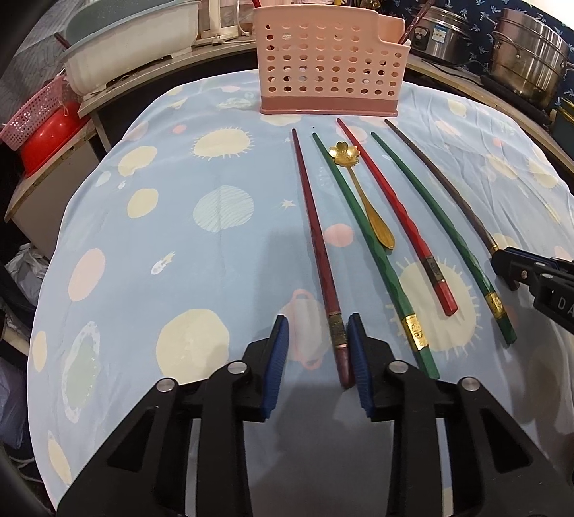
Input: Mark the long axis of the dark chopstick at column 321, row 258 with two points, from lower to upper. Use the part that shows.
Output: column 349, row 388 and column 293, row 128
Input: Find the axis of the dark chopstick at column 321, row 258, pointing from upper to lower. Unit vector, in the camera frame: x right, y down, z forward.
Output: [0.10, 0.83, -0.55]
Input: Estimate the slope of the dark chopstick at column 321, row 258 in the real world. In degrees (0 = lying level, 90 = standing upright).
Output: 1 degree.
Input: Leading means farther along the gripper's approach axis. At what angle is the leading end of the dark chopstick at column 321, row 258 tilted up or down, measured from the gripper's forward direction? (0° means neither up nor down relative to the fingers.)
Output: 42 degrees up.
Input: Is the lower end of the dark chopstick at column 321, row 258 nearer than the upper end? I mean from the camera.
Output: Yes.
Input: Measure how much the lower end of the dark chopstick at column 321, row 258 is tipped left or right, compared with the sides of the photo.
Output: 12 degrees right.
